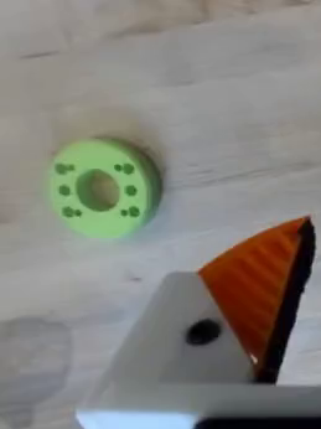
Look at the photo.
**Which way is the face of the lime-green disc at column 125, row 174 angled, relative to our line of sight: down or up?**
Down.

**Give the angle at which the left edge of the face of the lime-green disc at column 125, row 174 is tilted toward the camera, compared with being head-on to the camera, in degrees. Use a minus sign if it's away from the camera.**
-30

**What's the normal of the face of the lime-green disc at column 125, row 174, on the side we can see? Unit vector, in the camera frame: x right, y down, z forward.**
x=-0.45, y=0.22, z=-0.87

